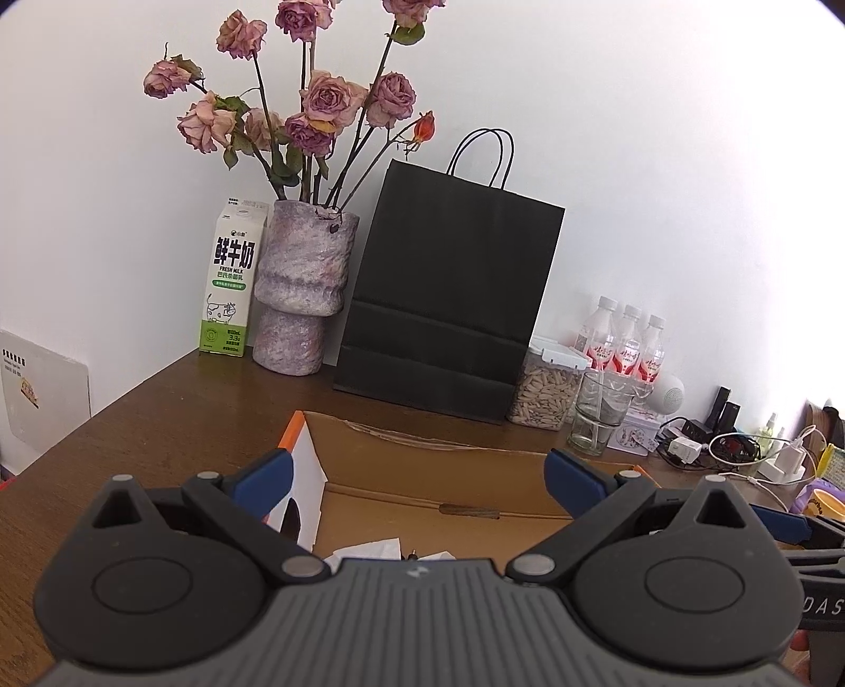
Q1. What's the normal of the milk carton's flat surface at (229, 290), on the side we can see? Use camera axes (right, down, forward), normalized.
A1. [0.29, 0.27, -0.92]

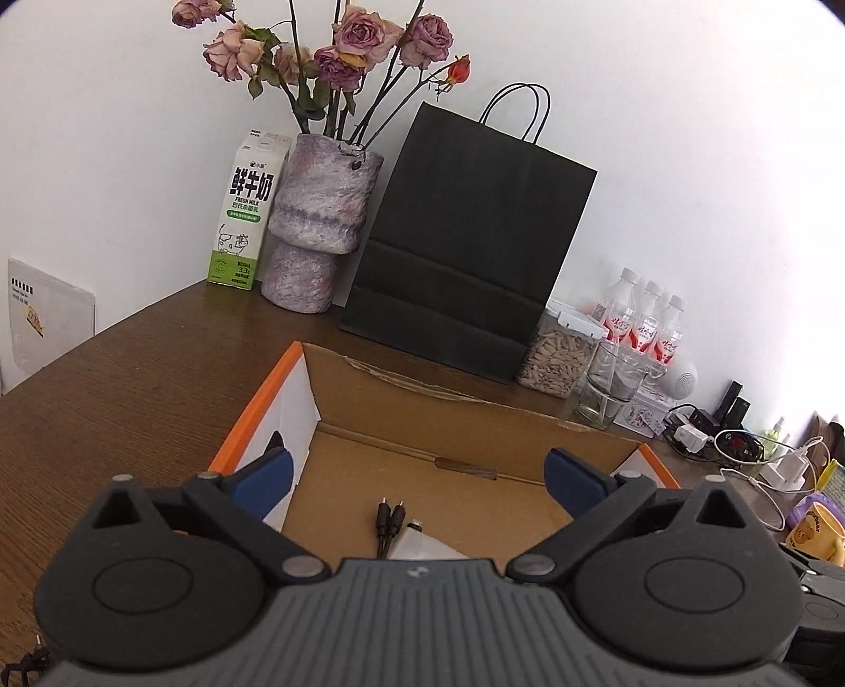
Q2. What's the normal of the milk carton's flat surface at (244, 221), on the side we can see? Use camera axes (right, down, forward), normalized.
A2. [0.23, 0.39, -0.89]

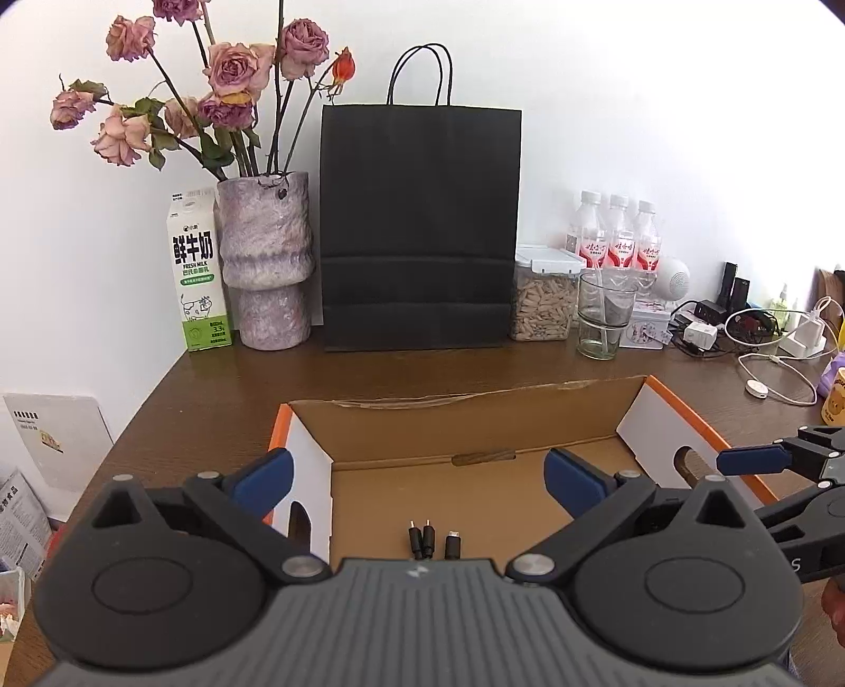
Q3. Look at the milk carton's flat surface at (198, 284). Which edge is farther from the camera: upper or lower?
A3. The lower edge

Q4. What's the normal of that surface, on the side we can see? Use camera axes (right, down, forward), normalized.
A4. [0.36, 0.37, -0.86]

